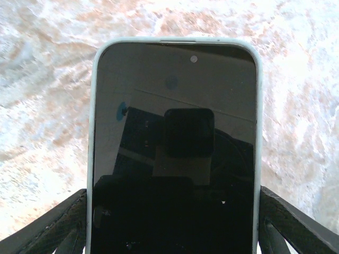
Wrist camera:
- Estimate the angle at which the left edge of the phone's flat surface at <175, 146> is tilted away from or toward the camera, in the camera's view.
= 0 degrees
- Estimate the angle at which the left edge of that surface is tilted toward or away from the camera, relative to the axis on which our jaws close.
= Away by 1 degree
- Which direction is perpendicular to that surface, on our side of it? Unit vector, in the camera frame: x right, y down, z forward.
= [-0.02, -0.02, -1.00]
